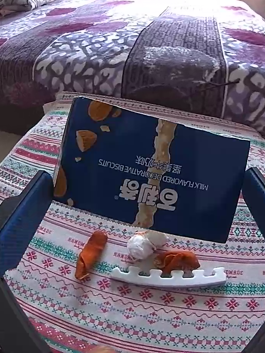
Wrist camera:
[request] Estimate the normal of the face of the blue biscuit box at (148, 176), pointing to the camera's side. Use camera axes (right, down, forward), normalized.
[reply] x=-0.01, y=0.07, z=-1.00
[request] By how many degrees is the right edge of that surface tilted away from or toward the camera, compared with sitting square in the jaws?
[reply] away from the camera by 2°
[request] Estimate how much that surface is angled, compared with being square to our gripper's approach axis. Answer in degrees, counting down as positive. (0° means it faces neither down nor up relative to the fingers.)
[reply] -28
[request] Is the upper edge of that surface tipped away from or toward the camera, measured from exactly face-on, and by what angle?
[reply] toward the camera by 4°
